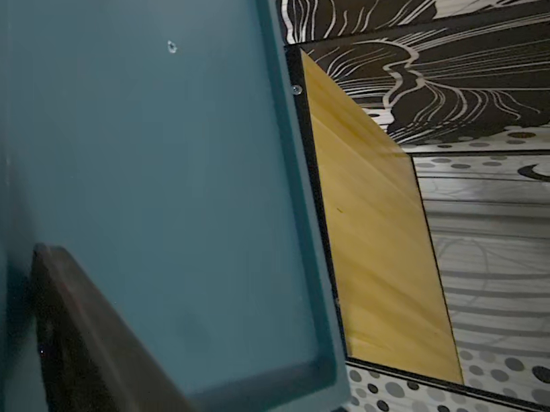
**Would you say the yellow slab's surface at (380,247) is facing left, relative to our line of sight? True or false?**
False

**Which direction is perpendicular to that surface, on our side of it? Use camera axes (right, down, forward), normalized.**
x=0.95, y=-0.05, z=-0.32

